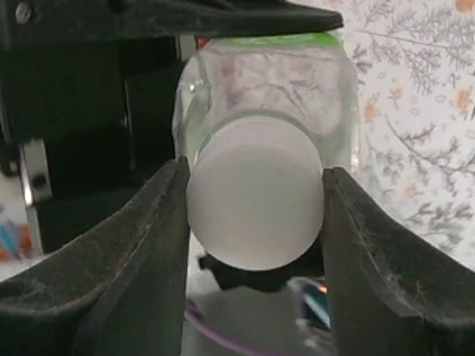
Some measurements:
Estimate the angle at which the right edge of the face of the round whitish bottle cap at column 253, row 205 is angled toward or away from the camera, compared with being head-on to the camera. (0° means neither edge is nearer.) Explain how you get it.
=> Normal (right, down, forward): [-0.03, 0.30, -0.95]
Result: 0 degrees
